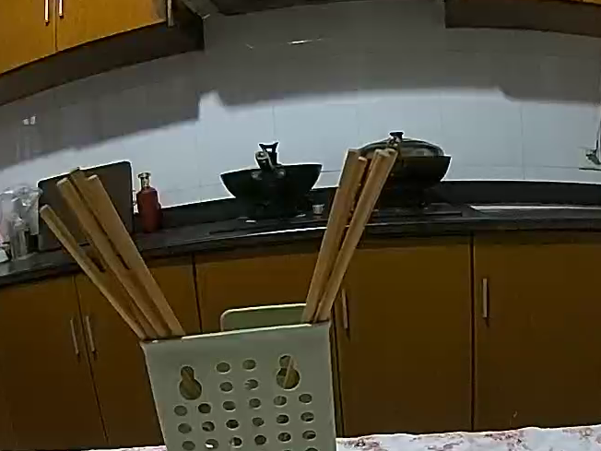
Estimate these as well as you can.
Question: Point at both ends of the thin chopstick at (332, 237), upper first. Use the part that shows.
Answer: (360, 152) and (306, 323)

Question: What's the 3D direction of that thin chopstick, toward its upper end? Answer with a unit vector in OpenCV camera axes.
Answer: [0.25, -0.90, -0.35]

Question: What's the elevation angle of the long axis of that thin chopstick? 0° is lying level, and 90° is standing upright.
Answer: 64°

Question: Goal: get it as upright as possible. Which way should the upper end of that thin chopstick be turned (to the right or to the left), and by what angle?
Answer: Turn it left by 20°

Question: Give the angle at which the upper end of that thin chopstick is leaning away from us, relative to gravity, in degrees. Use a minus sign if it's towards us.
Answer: -18

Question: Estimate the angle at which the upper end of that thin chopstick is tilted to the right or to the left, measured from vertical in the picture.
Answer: Right by 18°

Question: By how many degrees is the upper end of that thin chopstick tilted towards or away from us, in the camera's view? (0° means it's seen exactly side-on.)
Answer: Towards by 21°

